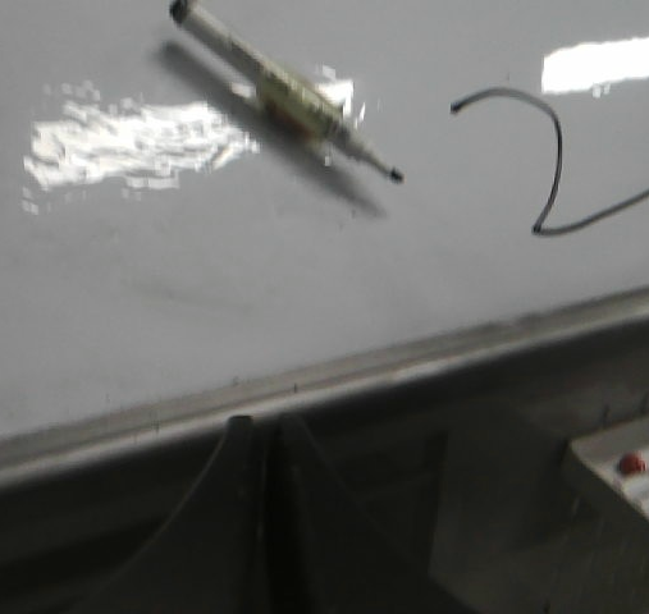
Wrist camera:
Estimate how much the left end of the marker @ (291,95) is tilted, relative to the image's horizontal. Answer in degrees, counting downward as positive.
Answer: -38
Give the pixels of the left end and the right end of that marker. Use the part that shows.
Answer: (173,2) and (401,182)
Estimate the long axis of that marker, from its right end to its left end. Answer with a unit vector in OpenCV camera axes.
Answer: x=-0.79, y=-0.59, z=-0.19
